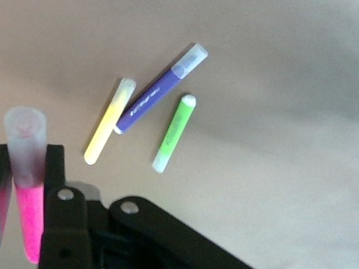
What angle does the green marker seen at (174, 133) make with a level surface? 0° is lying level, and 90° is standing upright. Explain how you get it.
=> Ends: lower (156, 171); upper (192, 95)
Axis, upper to lower (right, down, forward): [-0.31, 0.61, 0.73]
Up: [0.32, 0.78, -0.54]
Result: 0 deg
